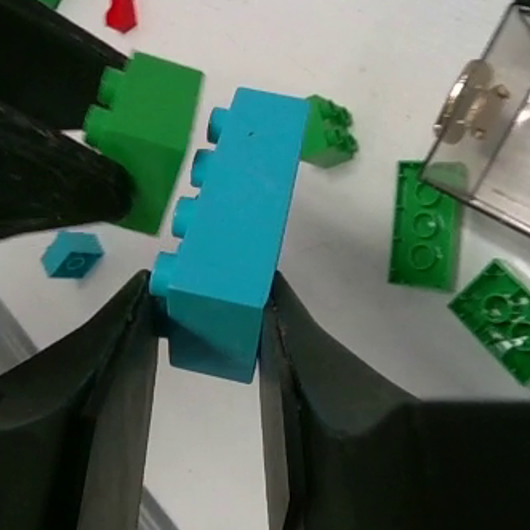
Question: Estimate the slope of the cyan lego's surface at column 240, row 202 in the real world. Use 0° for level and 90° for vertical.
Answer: 51°.

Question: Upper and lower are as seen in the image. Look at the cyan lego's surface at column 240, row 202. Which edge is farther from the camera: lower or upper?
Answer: Upper.

